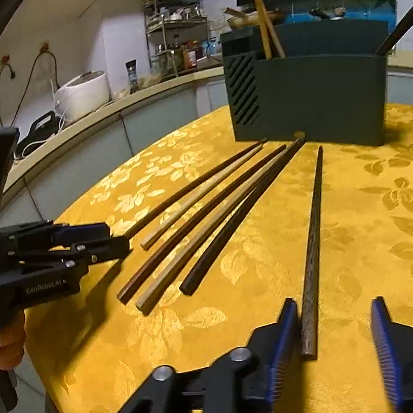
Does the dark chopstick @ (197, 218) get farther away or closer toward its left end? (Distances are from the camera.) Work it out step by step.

Ends: left (120, 300); right (285, 145)
Axis, right to left (right, down, forward): [-0.63, 0.54, -0.55]
Result: closer

